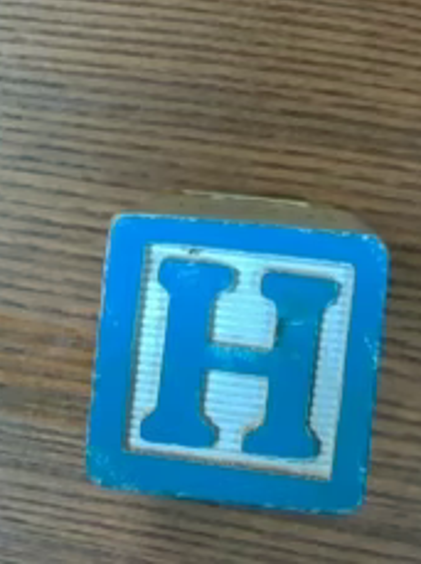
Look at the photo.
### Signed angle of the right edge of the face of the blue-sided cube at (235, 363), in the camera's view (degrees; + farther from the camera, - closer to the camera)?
-4

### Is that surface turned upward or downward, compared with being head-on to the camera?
down

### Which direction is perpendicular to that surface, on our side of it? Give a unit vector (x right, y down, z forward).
[-0.10, 0.26, -0.96]

